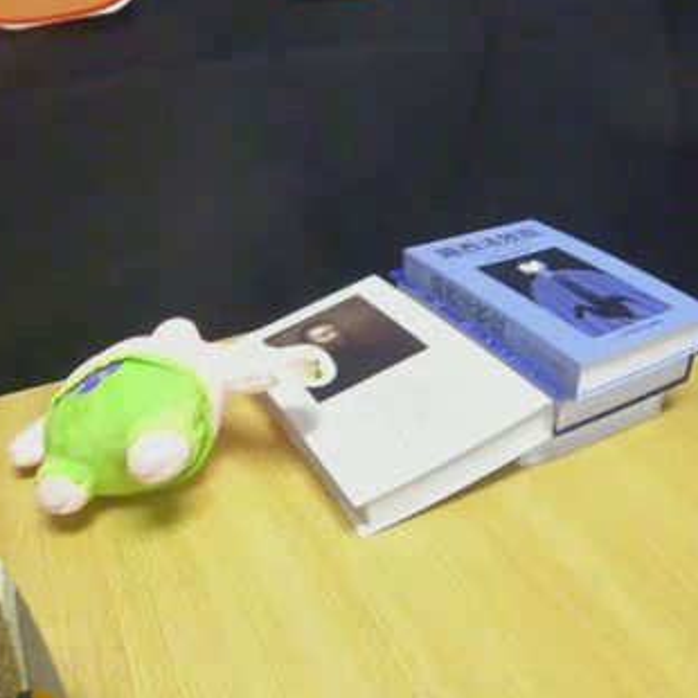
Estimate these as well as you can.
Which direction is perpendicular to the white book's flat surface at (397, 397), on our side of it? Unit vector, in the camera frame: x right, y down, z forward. x=-0.25, y=-0.77, z=-0.59
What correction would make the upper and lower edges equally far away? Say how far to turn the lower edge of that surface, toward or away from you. turn it 48 deg away from me
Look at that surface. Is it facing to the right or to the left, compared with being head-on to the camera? left
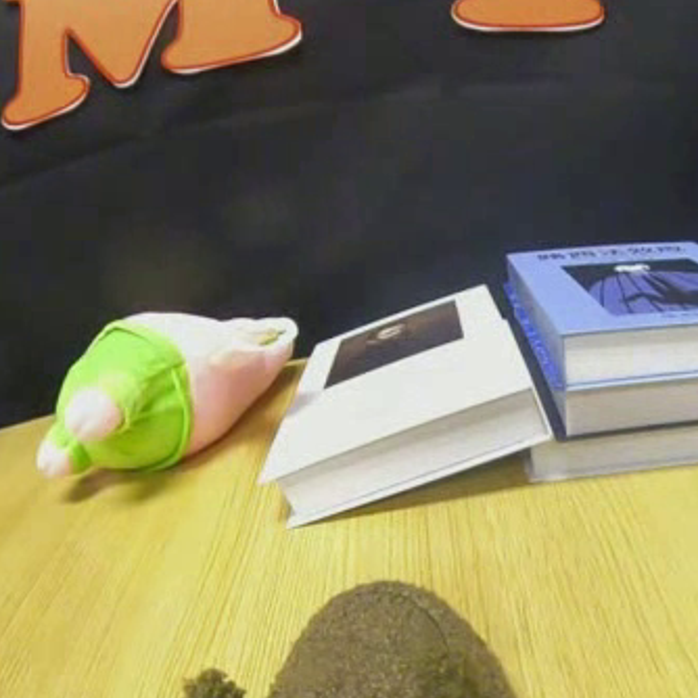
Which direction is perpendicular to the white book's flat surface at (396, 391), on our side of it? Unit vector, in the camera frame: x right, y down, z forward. x=-0.43, y=-0.86, z=-0.28
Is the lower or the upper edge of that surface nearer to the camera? lower
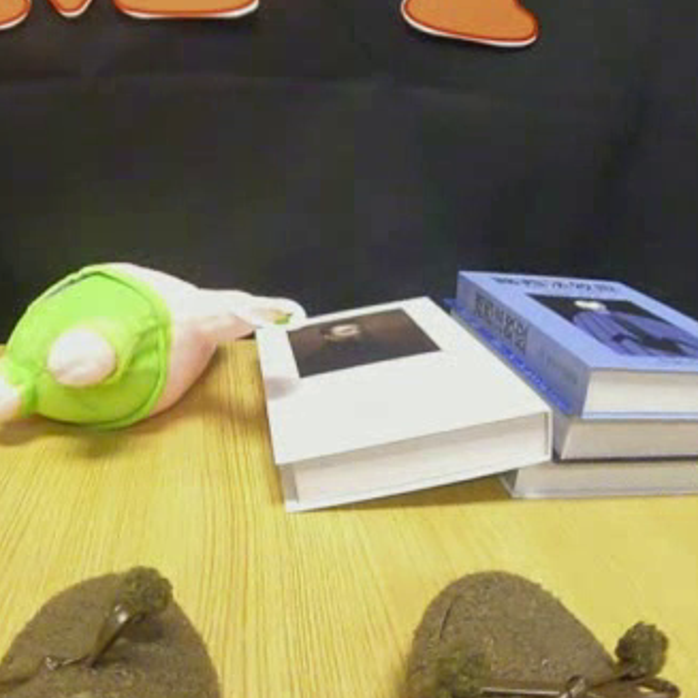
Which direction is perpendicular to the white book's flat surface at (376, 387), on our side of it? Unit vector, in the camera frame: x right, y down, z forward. x=-0.18, y=-0.91, z=-0.37
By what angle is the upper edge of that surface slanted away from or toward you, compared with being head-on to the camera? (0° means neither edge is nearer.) 64 deg away
